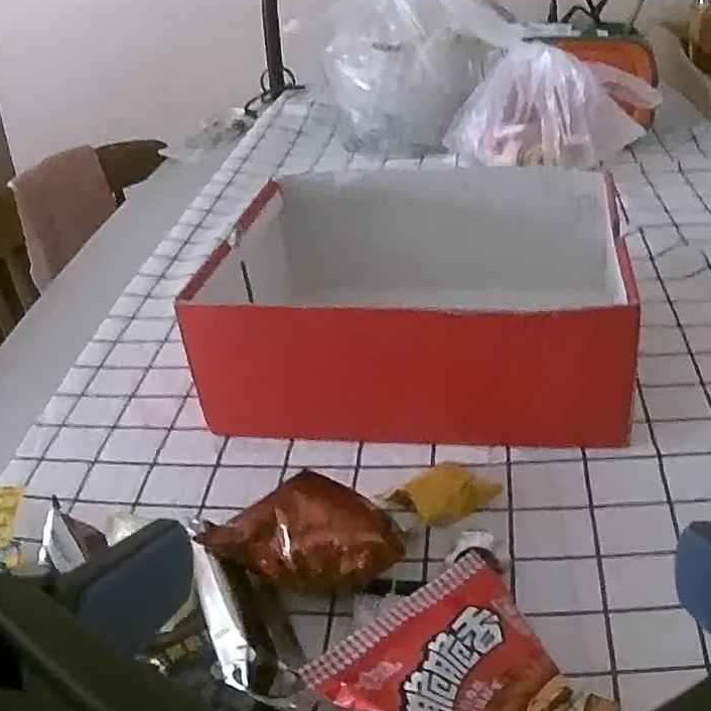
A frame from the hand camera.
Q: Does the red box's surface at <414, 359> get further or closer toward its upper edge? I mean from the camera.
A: closer
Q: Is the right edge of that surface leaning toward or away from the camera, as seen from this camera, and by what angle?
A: toward by 11 deg
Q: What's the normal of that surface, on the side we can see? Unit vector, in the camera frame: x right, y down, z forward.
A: x=-0.20, y=0.63, z=-0.75
